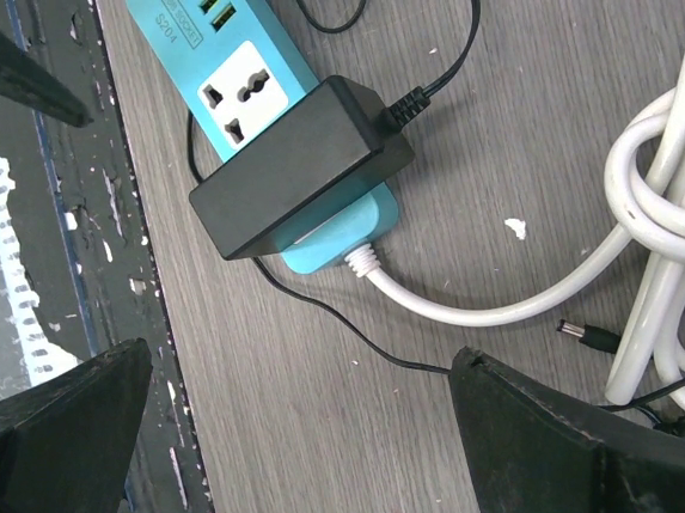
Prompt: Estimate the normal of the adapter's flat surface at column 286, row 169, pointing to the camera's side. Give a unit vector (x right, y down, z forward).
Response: x=-0.36, y=0.08, z=-0.93

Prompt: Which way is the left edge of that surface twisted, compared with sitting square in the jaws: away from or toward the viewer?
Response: away

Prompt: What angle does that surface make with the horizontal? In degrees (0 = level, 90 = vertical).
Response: 1 degree

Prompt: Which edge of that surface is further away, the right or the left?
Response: left

